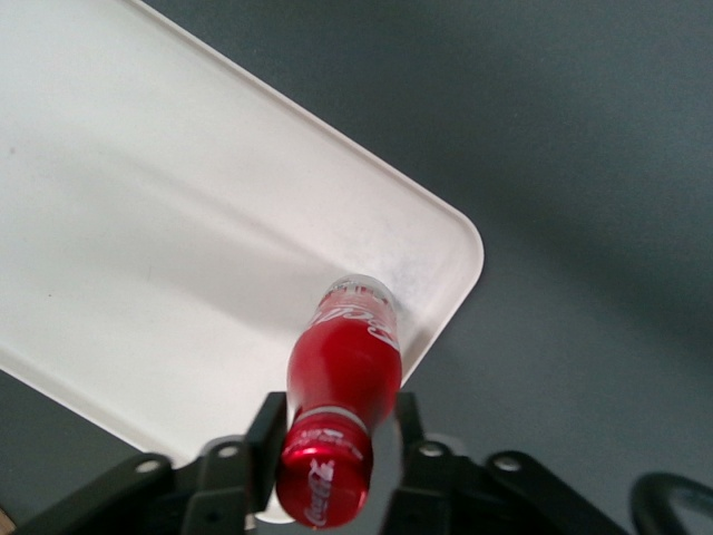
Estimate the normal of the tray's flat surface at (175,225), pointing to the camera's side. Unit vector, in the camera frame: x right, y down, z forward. (-0.02, 0.16, -0.99)
